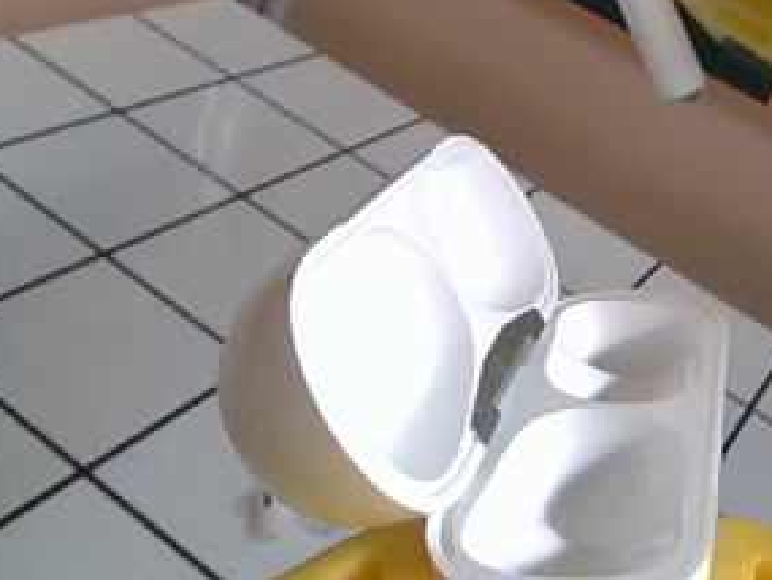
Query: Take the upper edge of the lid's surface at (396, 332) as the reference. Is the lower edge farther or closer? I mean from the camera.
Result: closer
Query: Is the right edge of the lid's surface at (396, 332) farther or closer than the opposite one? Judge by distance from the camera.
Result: farther
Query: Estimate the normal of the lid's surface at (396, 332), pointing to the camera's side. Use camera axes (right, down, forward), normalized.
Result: [0.78, -0.40, -0.48]
